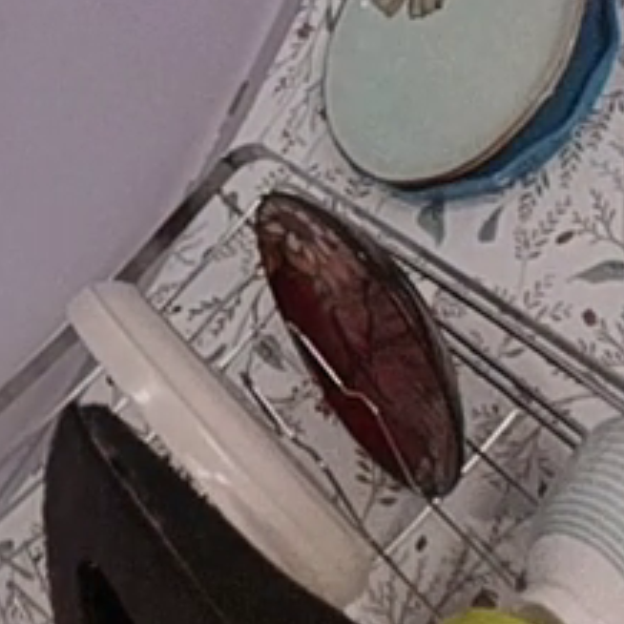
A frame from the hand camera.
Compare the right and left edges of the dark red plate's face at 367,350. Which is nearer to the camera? right
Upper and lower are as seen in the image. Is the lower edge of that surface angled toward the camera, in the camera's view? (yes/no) no
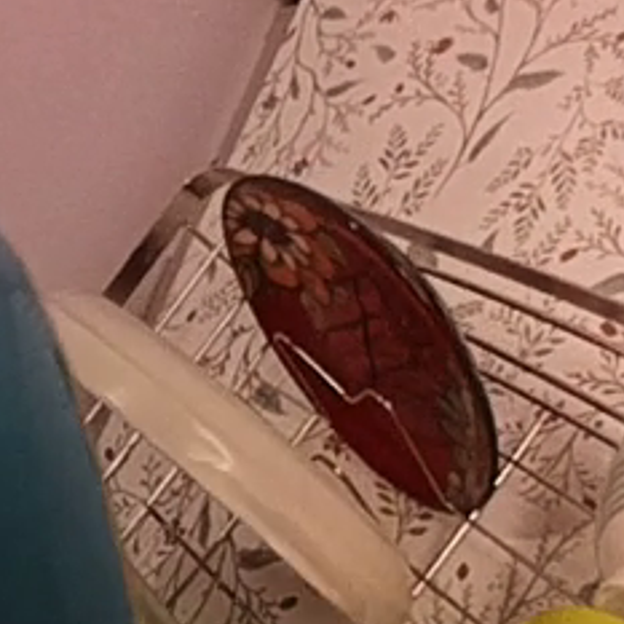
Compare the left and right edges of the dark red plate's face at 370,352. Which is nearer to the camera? right
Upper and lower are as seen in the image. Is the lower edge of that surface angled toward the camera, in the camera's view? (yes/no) no
